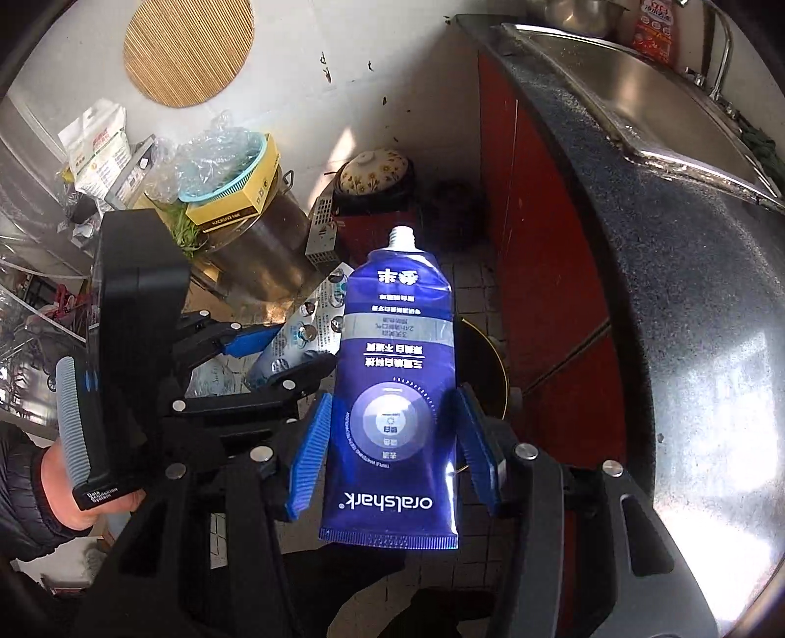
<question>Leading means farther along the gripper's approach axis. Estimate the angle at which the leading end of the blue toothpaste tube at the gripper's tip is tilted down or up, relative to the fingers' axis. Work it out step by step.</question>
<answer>Ends: upper (403, 226); lower (384, 549)
Axis, lower to upper (right, down, forward): [0.06, -0.89, 0.45]
Fingers: [0.01, -0.25, 0.97]
Result: 49° up</answer>
